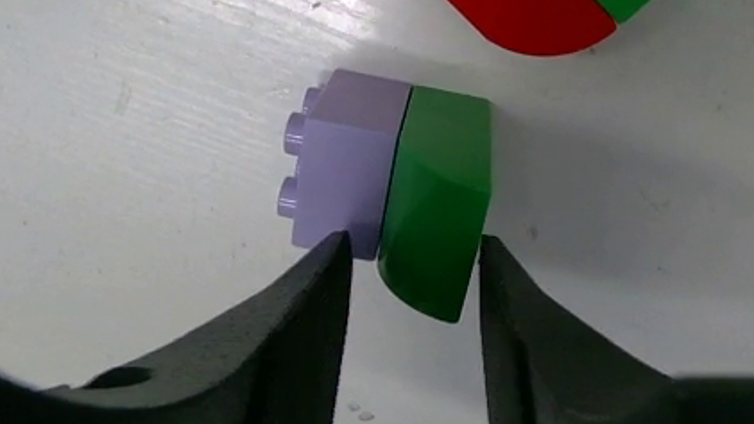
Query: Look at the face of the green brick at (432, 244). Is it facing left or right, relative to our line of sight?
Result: Left.
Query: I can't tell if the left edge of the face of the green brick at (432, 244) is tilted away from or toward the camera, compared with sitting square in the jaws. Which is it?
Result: Away.
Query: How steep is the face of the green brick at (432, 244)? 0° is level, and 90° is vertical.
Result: 6 degrees.
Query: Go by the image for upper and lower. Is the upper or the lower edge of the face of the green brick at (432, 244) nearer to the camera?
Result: Upper.
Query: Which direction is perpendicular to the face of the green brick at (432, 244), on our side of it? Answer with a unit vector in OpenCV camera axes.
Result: [-0.24, 0.42, -0.88]
